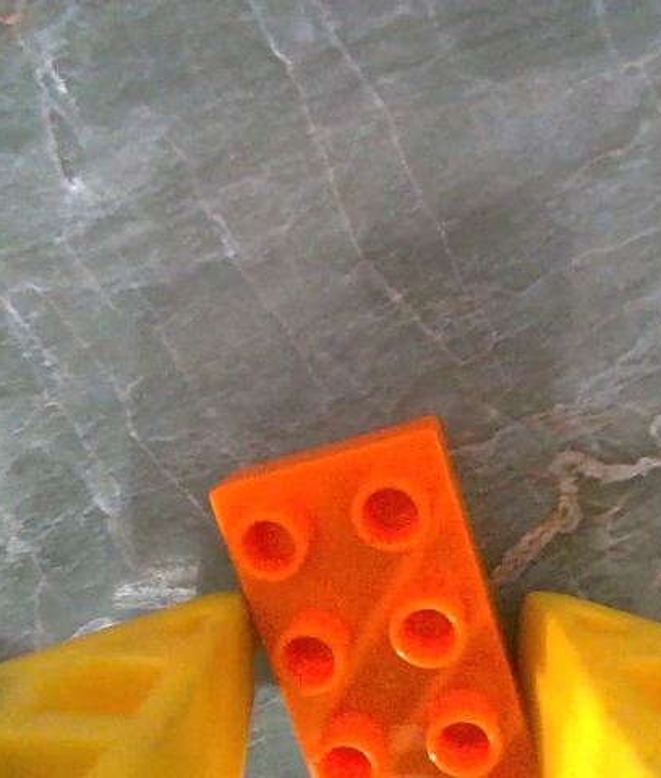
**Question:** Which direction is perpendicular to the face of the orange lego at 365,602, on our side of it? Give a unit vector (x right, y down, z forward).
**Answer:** x=-0.20, y=0.12, z=-0.97

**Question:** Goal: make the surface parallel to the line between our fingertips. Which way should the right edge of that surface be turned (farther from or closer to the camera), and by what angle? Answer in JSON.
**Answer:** {"turn": "farther", "degrees": 6}

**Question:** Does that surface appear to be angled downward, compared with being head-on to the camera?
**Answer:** Yes.

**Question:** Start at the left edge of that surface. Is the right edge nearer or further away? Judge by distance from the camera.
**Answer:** Nearer.

